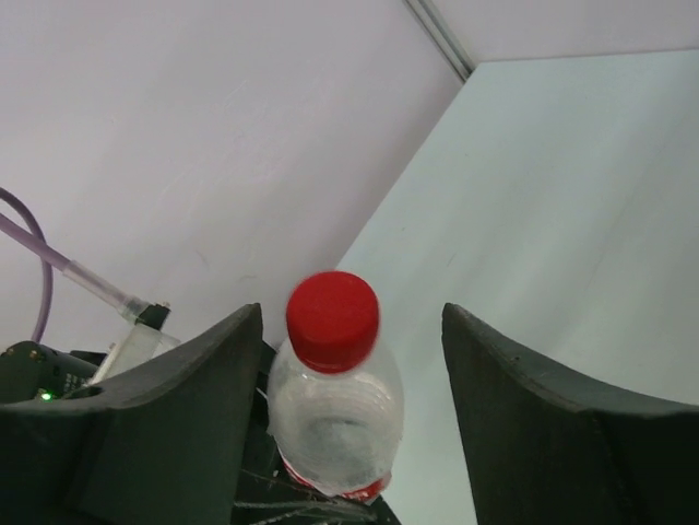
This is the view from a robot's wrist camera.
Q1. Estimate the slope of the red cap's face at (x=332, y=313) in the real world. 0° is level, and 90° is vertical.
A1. 40 degrees.

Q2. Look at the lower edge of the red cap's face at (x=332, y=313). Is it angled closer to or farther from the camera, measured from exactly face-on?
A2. Closer.

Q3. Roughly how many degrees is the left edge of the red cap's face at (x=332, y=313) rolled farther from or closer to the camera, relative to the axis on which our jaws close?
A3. Farther by 1 degree.

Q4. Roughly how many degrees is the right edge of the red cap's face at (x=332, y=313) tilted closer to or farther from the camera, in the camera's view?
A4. Closer by 5 degrees.

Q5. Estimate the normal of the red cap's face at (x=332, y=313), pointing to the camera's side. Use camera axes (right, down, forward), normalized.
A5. [-0.05, -0.49, -0.87]

